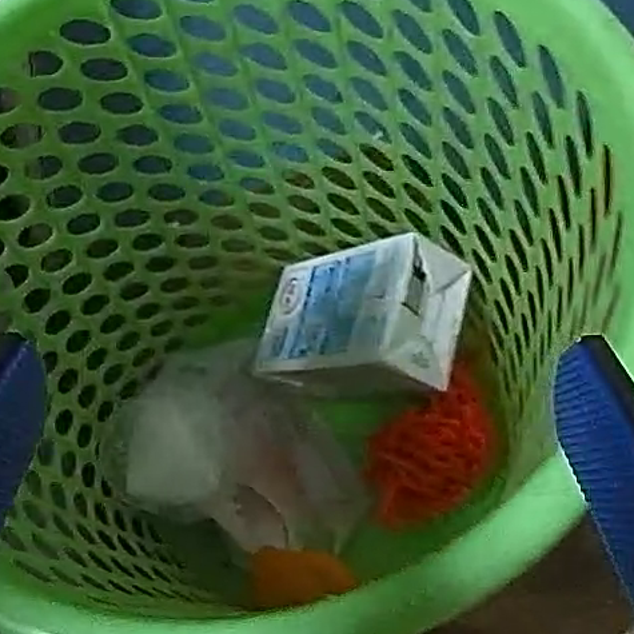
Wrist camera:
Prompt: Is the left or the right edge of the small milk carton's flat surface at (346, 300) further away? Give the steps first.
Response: Normal (right, down, forward): (-0.76, -0.39, -0.52)
Result: left

